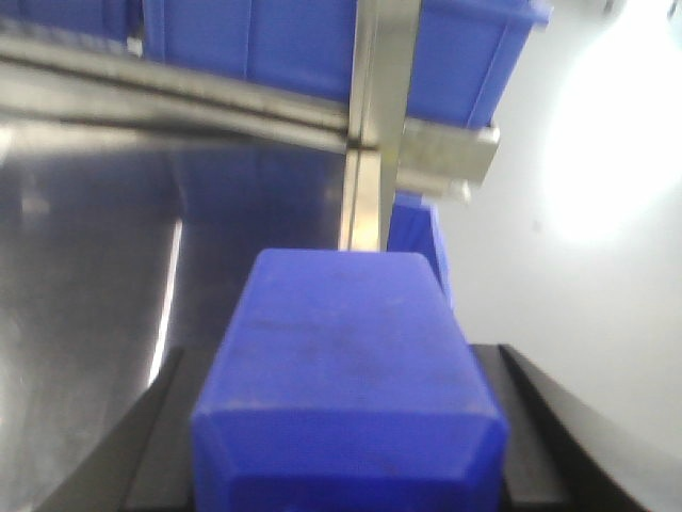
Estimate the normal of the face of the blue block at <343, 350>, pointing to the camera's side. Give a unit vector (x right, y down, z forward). (0.01, -0.93, -0.37)
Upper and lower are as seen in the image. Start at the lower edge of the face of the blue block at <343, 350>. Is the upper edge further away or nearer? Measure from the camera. further away
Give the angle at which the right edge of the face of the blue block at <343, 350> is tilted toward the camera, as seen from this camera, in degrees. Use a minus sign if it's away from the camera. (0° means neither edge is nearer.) -1
